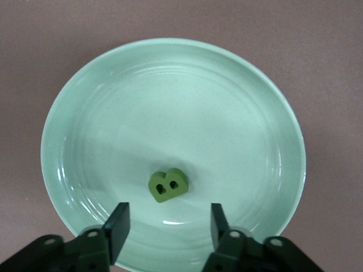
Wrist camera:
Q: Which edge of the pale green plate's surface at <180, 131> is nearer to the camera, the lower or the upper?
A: The upper edge
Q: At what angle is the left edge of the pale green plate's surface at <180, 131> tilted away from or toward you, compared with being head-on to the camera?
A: Away from me by 4°
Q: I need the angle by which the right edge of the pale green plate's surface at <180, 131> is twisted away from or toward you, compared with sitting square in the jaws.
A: Toward me by 4°
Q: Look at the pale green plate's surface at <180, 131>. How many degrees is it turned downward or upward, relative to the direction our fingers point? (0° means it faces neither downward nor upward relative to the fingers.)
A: Downward by 14°
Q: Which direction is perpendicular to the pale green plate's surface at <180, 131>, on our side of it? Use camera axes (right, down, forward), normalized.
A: (-0.07, 0.31, -0.95)
